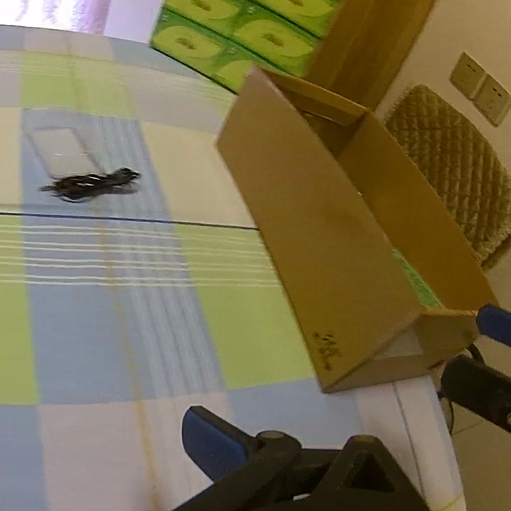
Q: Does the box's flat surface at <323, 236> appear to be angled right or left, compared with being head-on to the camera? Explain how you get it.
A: Normal (right, down, forward): [-0.81, -0.04, -0.58]
Result: Left
